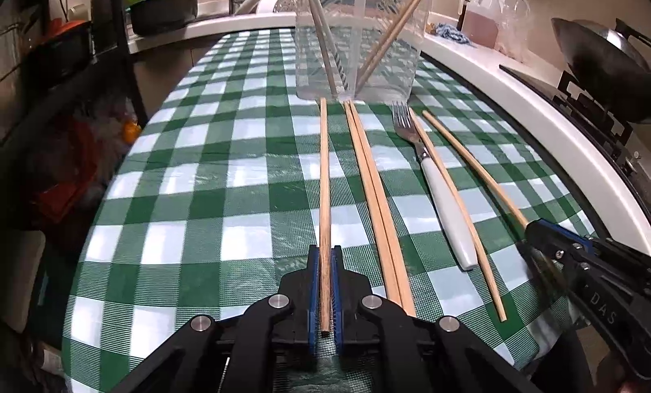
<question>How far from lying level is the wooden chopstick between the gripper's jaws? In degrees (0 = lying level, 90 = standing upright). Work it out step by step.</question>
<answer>Ends: lower [326, 332]; upper [324, 97]
Axis, upper to lower (right, down, forward): x=0.01, y=0.69, z=-0.72
Up: x=0.06, y=-0.68, z=-0.73
Result: 4°</answer>
